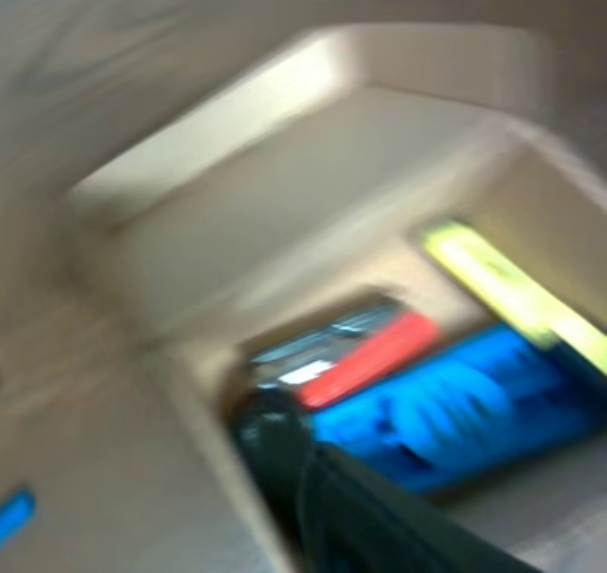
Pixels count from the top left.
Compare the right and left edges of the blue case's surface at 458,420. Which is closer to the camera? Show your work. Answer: Normal (right, down, forward): [0.08, -0.30, -0.95]
Result: The left edge
